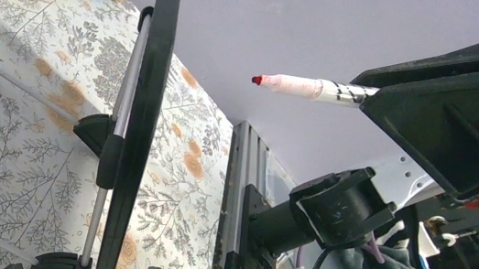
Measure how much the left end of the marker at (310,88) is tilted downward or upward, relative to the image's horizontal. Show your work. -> Ends: left (252,78); right (374,99)
Result: 10 degrees upward
